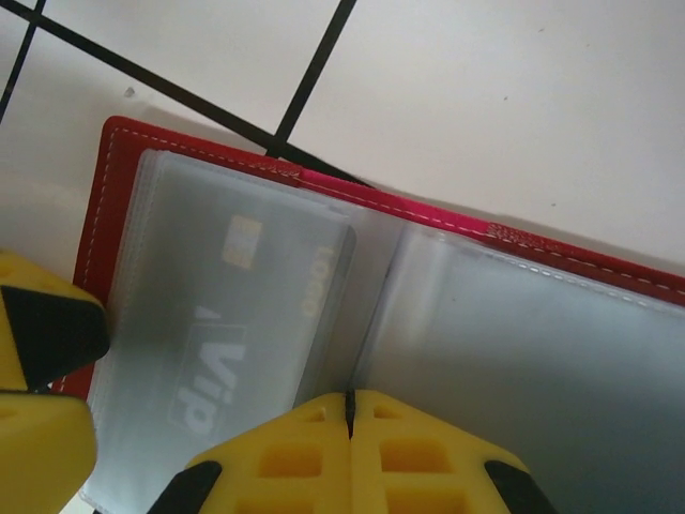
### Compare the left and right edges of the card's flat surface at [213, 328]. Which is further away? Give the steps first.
Normal (right, down, forward): x=-0.34, y=0.01, z=-0.94
Result: Left.

